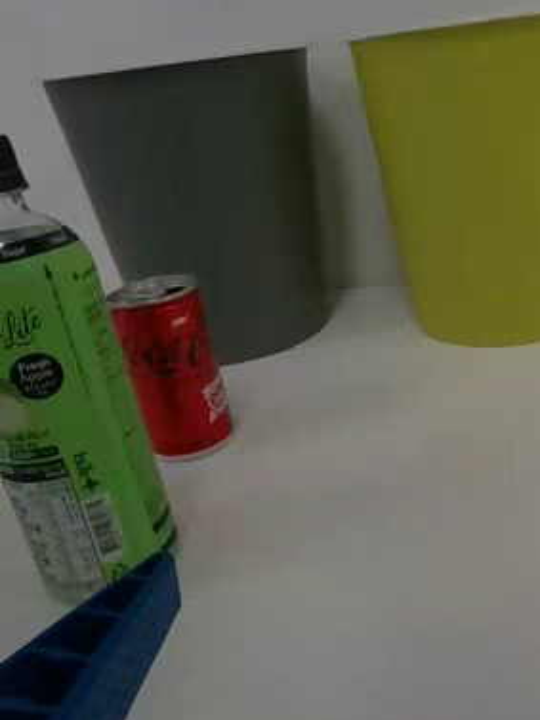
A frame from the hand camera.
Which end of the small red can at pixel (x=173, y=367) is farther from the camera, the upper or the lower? The lower end.
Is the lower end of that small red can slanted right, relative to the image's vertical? Yes.
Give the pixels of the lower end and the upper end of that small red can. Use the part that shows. (x=195, y=455) and (x=151, y=278)
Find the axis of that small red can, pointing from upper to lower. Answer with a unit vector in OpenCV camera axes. x=0.17, y=0.91, z=0.37
